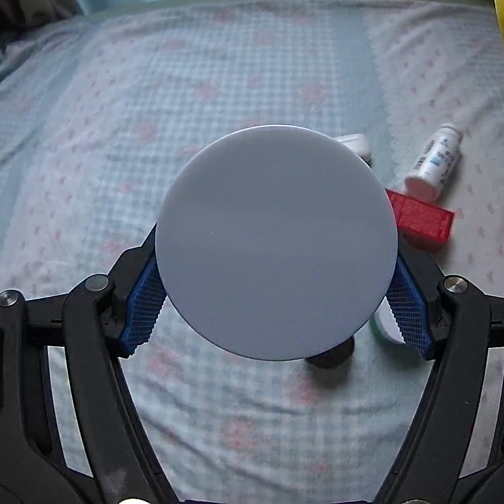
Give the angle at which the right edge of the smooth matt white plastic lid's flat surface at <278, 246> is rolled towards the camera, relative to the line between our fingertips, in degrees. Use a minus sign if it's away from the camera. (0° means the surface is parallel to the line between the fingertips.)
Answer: 0
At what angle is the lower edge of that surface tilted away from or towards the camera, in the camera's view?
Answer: 4° away.
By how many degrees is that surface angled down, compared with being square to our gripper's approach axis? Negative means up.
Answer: -31
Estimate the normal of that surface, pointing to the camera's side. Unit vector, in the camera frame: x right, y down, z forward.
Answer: (-0.07, 0.08, -0.99)
